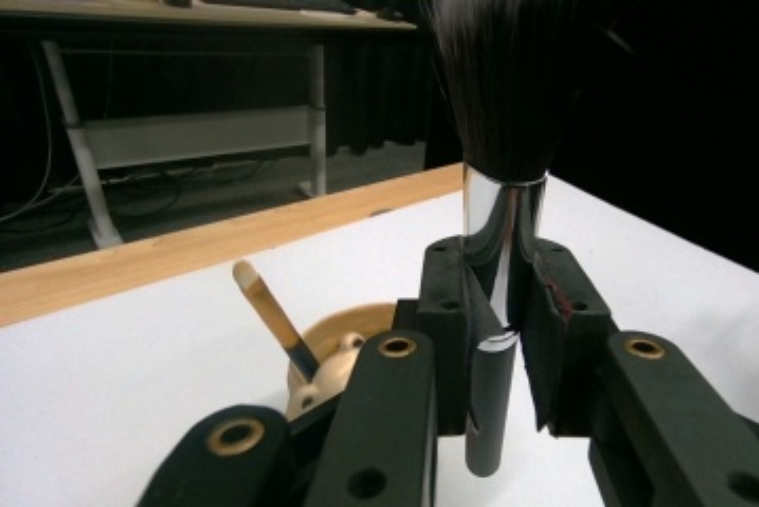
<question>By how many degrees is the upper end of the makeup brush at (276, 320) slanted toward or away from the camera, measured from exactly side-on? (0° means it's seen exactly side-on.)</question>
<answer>48 degrees toward</answer>
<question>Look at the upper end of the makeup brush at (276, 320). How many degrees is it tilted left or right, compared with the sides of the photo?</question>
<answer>35 degrees left</answer>
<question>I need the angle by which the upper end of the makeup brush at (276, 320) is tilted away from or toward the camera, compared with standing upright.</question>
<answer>7 degrees toward</answer>
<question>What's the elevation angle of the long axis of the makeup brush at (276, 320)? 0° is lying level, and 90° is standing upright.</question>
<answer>70 degrees</answer>
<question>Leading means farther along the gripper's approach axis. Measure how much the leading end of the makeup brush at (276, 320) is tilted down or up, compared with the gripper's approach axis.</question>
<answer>60 degrees down</answer>
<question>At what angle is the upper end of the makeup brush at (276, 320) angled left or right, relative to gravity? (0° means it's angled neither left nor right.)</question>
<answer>19 degrees left</answer>
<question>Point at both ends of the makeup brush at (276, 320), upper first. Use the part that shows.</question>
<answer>(235, 262) and (317, 377)</answer>
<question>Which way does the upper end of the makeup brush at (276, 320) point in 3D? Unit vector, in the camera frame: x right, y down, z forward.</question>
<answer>(-0.23, -0.67, -0.70)</answer>
